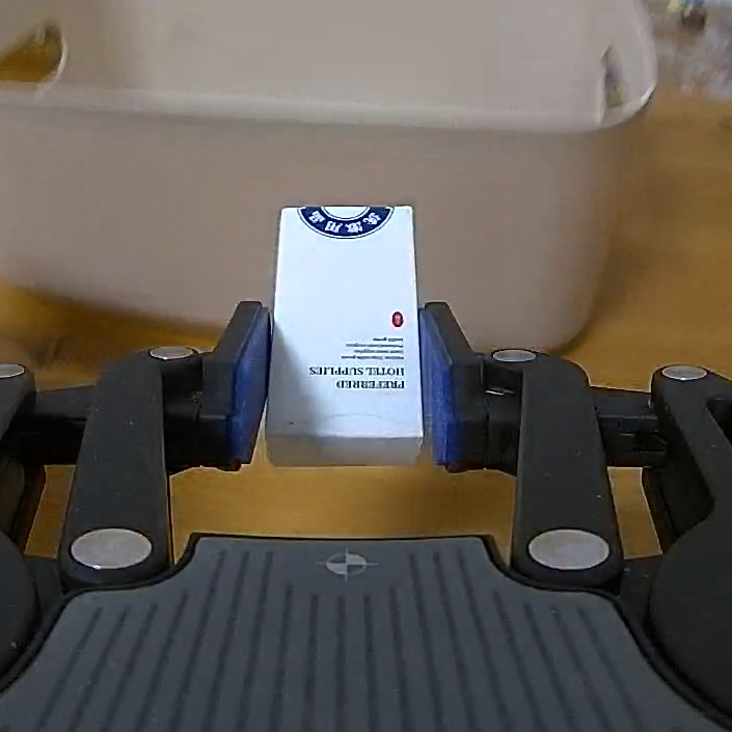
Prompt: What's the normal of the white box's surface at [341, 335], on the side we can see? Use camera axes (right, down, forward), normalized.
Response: (0.02, -0.52, -0.85)

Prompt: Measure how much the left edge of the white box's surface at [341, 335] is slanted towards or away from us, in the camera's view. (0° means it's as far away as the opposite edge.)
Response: 0 degrees

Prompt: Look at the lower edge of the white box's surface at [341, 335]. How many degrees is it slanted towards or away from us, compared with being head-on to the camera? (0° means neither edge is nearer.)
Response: towards by 34 degrees

